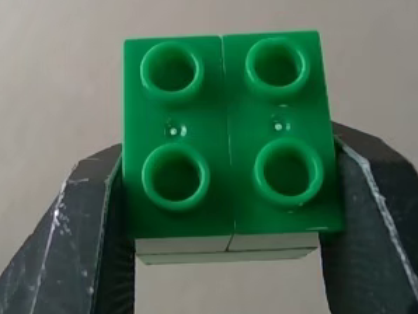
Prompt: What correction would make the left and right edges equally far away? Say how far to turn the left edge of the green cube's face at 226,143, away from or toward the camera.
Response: turn it away from the camera by 2 degrees

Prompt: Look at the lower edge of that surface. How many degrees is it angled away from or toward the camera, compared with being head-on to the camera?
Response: toward the camera by 15 degrees

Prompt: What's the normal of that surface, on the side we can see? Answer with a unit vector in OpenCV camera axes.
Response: (0.00, -0.24, -0.97)

